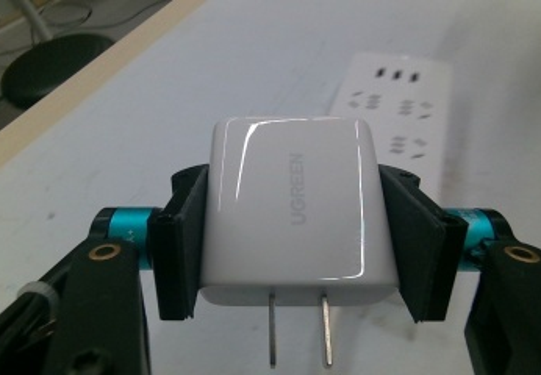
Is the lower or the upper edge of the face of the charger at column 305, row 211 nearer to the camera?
lower
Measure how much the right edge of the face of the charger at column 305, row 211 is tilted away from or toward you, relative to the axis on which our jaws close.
1° toward
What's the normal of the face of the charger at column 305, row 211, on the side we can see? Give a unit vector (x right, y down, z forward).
x=0.01, y=-0.48, z=-0.87
